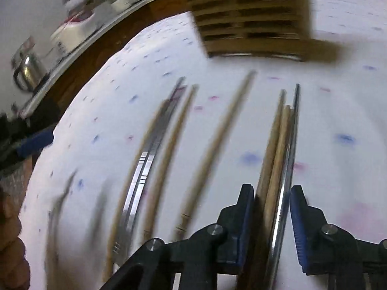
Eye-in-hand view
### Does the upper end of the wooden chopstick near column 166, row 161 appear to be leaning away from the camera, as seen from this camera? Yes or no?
Yes.

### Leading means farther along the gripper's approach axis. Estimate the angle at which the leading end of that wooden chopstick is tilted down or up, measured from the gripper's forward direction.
38° up.

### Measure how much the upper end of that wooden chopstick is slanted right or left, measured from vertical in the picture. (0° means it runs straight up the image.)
18° right.

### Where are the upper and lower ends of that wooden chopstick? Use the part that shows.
column 196, row 84 and column 145, row 241

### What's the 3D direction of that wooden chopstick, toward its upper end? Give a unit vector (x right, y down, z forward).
[0.26, -0.82, 0.52]

